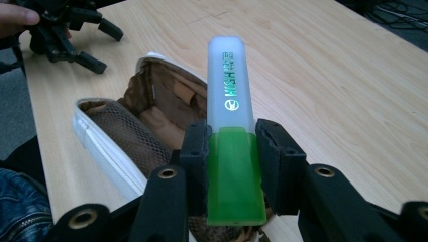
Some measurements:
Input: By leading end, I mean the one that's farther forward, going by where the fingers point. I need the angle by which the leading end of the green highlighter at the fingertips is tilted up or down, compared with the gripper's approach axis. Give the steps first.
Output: Ends: upper (226, 36); lower (238, 224)
Axis, lower to upper (right, down, forward): [-0.01, -0.84, 0.55]
Fingers: [-0.01, -0.31, 0.95]
Result: 39 deg up
